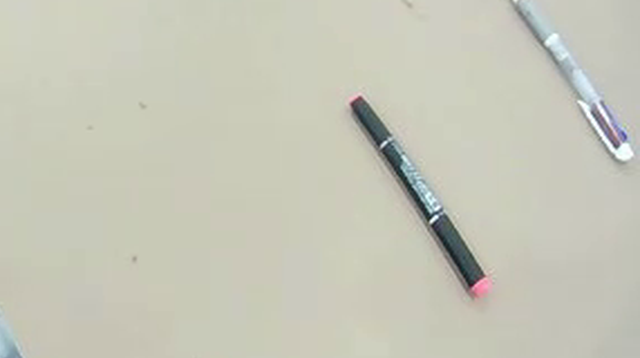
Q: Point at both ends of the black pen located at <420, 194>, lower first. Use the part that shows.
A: <482, 293> and <353, 98>
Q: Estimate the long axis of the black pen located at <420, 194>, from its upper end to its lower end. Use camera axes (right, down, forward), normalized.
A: (0.53, 0.78, -0.33)
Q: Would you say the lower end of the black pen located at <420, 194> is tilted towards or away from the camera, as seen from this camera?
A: towards
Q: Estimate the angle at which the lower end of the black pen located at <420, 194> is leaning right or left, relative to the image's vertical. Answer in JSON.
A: {"direction": "right", "degrees": 34}
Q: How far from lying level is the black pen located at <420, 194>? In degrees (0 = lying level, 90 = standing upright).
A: 0 deg
